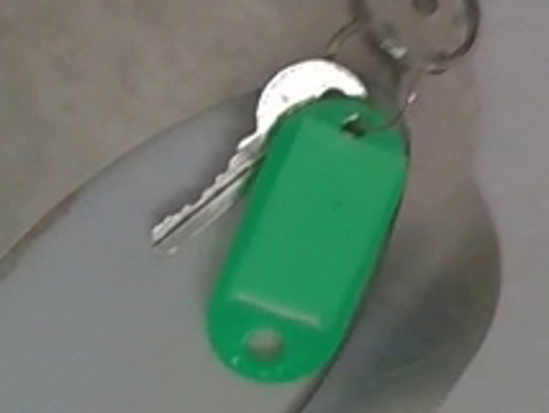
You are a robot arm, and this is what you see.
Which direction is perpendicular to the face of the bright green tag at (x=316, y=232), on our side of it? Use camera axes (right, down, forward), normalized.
[0.01, 0.18, -0.98]
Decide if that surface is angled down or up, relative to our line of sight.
Down
